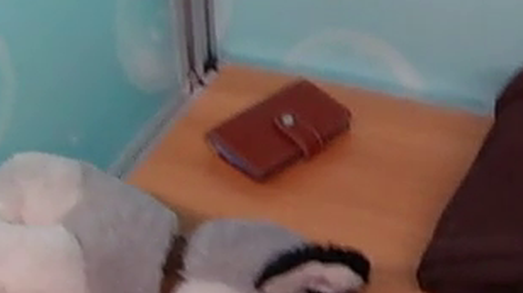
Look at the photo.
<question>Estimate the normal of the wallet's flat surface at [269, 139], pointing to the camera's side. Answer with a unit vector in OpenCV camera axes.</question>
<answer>[-0.08, -0.75, -0.66]</answer>
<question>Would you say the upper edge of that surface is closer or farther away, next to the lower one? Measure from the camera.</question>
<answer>Farther away</answer>
